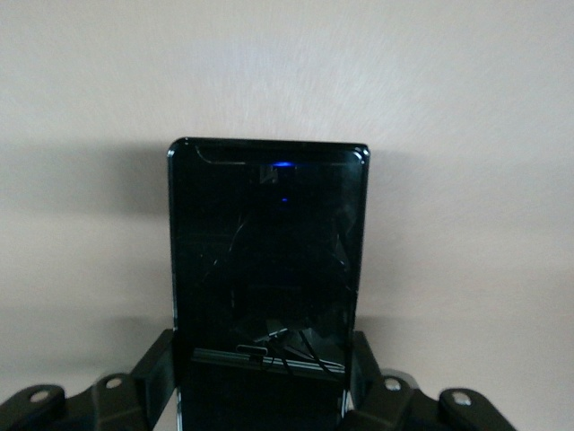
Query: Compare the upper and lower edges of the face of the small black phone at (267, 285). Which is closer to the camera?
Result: Upper
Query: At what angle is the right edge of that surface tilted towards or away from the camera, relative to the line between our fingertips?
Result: 3 deg towards
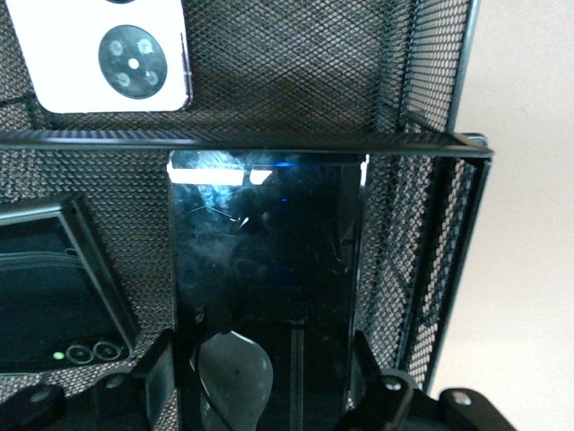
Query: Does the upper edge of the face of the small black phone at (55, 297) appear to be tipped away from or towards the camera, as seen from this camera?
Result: Towards
